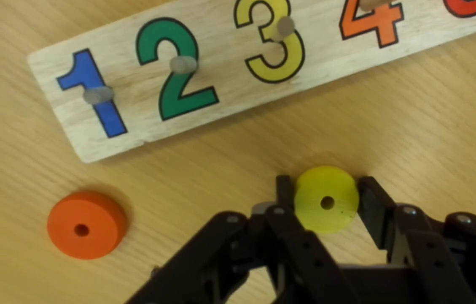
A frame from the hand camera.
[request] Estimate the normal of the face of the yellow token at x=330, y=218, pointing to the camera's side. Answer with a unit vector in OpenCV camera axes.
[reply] x=-0.05, y=0.20, z=-0.98
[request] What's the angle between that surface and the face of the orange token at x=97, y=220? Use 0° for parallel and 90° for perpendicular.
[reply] 4 degrees
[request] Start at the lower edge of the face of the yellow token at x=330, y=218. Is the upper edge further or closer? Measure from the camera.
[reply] closer
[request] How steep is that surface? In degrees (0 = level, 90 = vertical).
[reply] 4 degrees
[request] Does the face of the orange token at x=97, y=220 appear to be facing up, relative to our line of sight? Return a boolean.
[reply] false
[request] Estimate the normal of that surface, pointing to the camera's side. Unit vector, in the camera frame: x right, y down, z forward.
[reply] x=-0.04, y=0.26, z=-0.96
